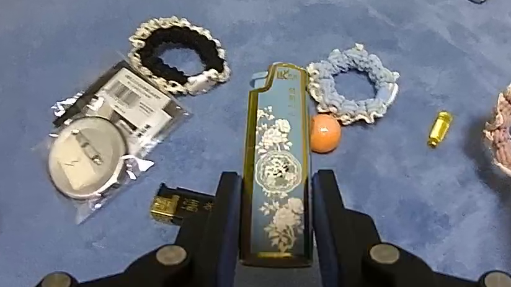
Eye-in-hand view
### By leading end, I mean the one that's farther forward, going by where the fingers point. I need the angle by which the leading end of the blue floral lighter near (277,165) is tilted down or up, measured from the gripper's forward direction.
39° up.

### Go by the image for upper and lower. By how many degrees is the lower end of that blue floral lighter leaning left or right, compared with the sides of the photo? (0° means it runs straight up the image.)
2° left.

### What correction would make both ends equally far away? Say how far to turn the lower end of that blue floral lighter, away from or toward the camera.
Turn it 26° away from the camera.

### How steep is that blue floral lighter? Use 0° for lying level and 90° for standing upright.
5°.

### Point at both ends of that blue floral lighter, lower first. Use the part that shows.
(274,267) and (281,62)

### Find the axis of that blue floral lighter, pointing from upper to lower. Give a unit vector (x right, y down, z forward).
[-0.06, 0.89, -0.45]

